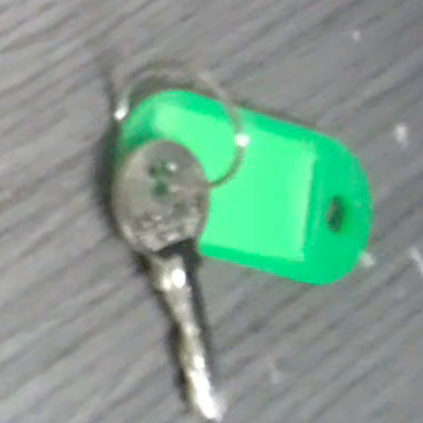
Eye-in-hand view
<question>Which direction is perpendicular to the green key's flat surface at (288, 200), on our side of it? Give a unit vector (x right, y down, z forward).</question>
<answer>x=0.79, y=0.09, z=-0.61</answer>
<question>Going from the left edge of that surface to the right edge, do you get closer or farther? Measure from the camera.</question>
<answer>farther</answer>
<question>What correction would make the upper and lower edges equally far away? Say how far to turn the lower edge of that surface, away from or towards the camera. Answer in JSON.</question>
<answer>{"turn": "towards", "degrees": 7}</answer>
